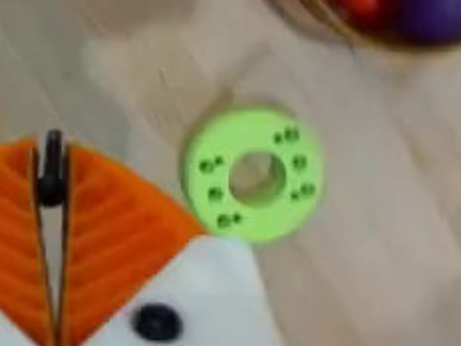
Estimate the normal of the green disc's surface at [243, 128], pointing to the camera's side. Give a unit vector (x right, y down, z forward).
[0.31, 0.24, -0.92]
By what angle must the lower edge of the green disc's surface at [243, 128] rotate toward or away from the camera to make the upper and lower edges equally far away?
Turn it toward the camera by 11 degrees.
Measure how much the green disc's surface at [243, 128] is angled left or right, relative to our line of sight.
Right by 20 degrees.
